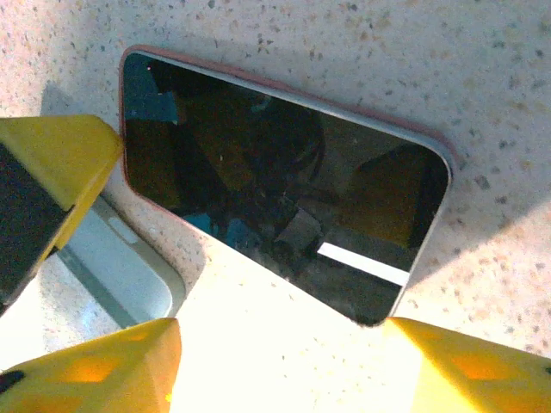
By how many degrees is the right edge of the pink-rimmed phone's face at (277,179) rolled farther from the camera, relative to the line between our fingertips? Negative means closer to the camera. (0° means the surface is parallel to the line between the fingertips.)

-29

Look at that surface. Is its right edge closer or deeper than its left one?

closer

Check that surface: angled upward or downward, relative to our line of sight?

down

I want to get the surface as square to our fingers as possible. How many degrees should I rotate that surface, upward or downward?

turn it 5° down

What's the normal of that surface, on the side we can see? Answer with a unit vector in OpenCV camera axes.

[-0.49, 0.31, -0.81]

